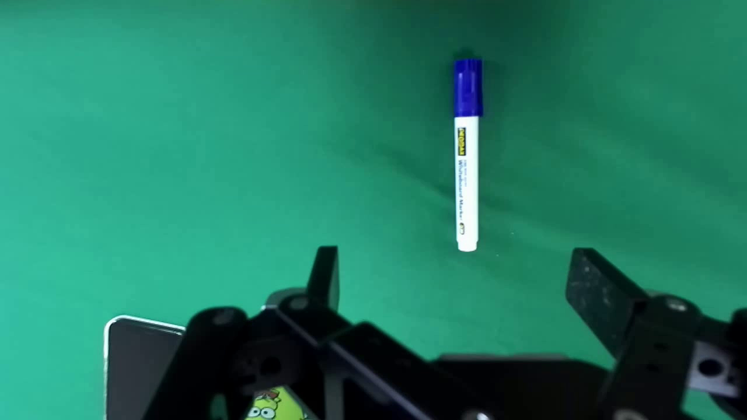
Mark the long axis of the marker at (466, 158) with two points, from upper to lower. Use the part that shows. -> (467, 59) and (465, 251)
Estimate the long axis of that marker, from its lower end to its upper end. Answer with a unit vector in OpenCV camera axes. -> x=-0.04, y=-0.97, z=-0.24
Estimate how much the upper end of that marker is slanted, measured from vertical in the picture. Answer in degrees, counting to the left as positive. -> -1
